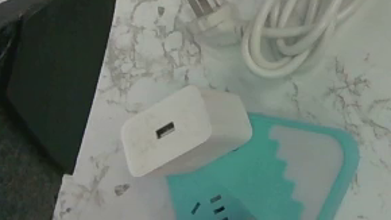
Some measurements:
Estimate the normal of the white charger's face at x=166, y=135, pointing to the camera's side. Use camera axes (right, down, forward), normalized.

[-0.48, -0.07, -0.88]

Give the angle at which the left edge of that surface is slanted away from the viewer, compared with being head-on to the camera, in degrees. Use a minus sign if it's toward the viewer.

31

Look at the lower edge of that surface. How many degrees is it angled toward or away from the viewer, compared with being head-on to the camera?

Toward the viewer by 3°

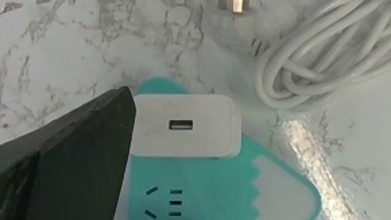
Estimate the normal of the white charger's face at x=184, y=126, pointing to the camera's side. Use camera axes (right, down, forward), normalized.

[-0.14, -0.10, -0.99]

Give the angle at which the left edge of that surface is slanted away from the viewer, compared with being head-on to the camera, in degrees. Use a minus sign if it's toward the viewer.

9

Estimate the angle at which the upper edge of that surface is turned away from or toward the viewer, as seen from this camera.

Away from the viewer by 4°

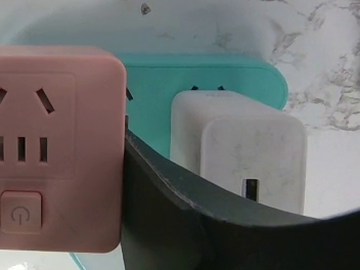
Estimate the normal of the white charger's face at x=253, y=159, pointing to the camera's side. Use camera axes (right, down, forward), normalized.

[0.10, 0.34, -0.93]

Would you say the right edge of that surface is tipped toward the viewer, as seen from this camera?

No

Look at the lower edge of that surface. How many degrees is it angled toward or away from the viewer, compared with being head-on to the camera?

Away from the viewer by 24°

